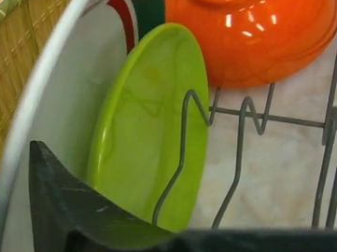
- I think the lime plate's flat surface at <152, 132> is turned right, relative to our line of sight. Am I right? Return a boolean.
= True
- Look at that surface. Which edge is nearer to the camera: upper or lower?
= Upper.
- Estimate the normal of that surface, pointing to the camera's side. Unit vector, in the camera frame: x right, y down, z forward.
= (0.91, 0.10, -0.40)
